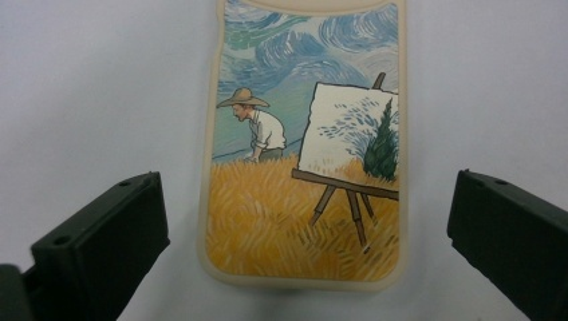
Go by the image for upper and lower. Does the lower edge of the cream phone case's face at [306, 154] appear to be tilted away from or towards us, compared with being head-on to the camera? towards
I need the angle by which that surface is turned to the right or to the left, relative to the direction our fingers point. 2 degrees left
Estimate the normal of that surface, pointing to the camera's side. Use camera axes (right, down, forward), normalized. [-0.04, -0.15, -0.99]
